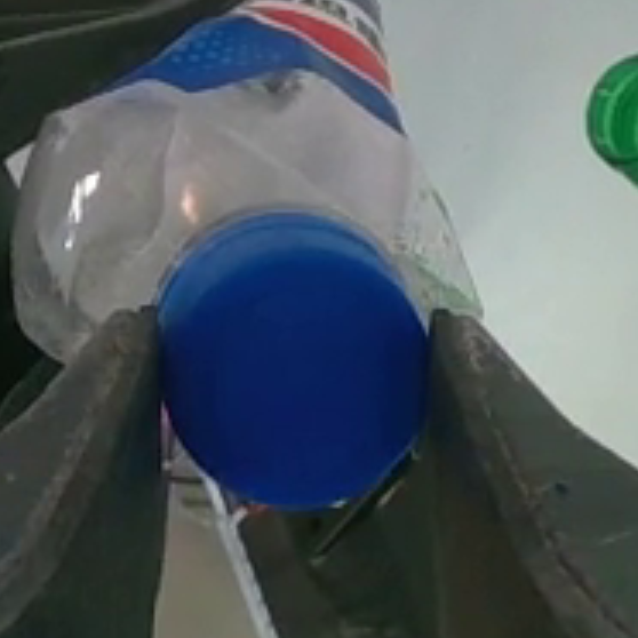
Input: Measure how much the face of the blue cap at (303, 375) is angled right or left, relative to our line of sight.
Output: 5 degrees right
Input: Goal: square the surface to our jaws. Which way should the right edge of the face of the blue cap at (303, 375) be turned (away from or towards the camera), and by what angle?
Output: Turn it 5 degrees towards the camera
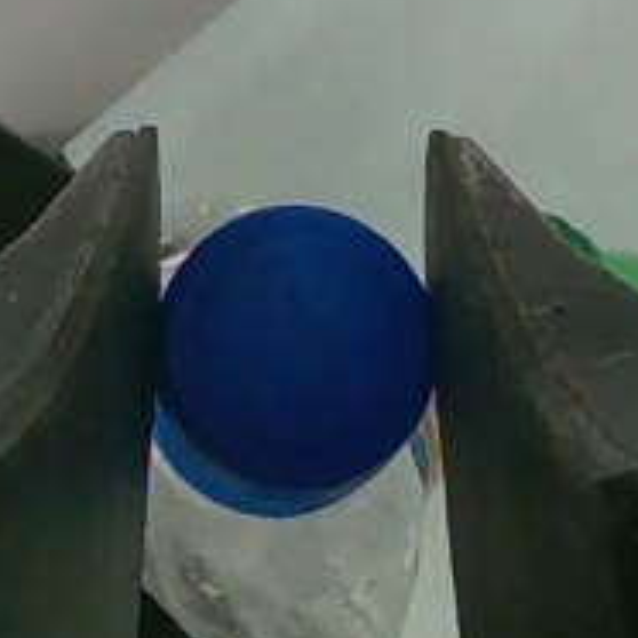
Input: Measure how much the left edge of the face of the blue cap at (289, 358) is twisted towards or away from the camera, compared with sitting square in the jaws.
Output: 8 degrees towards
